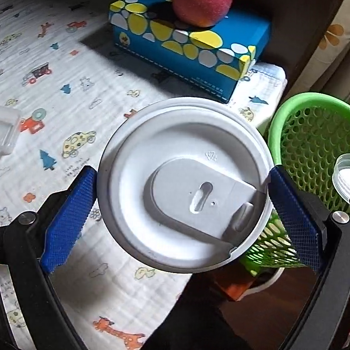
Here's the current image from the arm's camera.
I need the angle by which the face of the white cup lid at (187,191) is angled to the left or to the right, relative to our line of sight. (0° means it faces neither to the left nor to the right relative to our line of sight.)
8 degrees right
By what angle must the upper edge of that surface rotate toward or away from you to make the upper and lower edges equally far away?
turn it 10 degrees away from me
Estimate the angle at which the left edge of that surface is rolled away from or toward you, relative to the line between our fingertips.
5 degrees toward
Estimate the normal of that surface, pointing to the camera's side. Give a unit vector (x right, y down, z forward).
(0.08, 0.12, -0.99)
